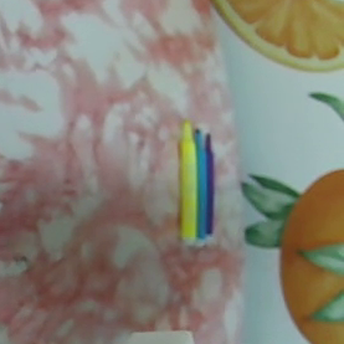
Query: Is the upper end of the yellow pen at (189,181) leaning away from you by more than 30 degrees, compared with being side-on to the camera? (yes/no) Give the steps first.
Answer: Ends: upper (186,121); lower (188,241)
Axis, lower to upper (right, down, forward): (0.02, -0.97, 0.26)
Result: no
